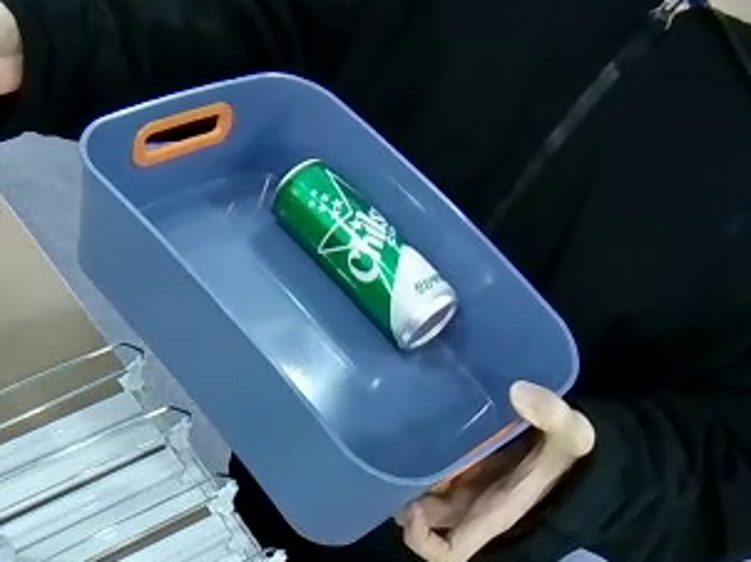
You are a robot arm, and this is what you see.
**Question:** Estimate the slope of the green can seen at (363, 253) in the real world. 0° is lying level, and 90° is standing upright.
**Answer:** 0°

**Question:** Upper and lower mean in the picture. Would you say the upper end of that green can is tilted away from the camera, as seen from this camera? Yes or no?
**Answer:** yes

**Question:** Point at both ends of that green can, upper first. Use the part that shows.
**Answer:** (285, 176) and (437, 333)

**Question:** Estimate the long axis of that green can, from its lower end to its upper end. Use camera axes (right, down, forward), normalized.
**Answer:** x=-0.64, y=-0.68, z=0.34

